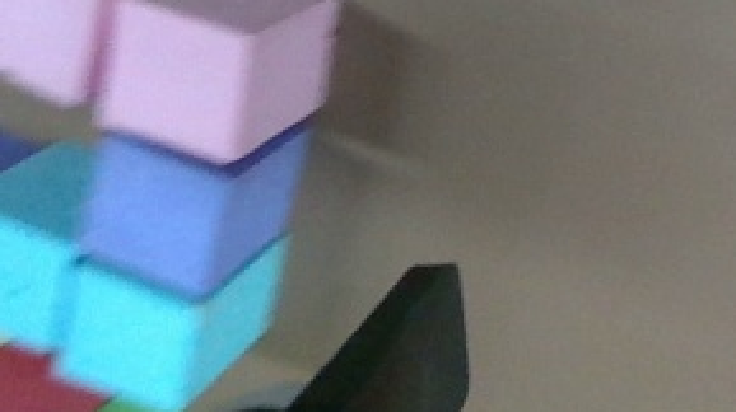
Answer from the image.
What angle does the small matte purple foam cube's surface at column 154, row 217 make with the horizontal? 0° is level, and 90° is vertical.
2°

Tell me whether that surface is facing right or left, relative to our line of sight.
left

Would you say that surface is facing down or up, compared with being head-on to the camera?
down

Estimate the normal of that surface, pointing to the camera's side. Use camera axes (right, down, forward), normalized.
[-0.44, 0.47, -0.76]

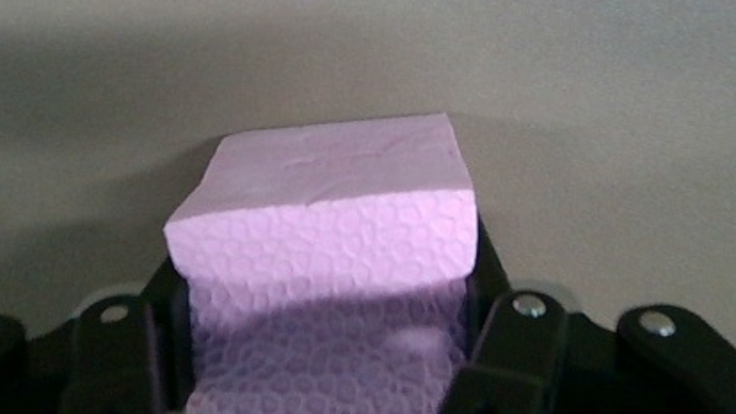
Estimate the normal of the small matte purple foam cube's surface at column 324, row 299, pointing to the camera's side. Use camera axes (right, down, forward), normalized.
[-0.03, 0.35, -0.94]

